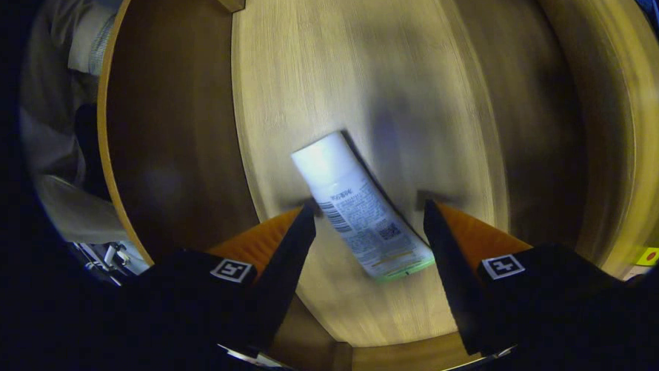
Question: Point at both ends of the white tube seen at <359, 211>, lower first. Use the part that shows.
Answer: <410, 276> and <313, 142>

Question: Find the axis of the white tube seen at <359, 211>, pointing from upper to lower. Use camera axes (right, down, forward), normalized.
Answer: x=0.49, y=0.86, z=0.11

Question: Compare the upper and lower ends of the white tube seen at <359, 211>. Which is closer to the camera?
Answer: The upper end

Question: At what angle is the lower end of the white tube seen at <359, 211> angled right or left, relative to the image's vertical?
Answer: 36° right

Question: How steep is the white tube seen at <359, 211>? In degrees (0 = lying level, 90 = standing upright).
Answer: 0°

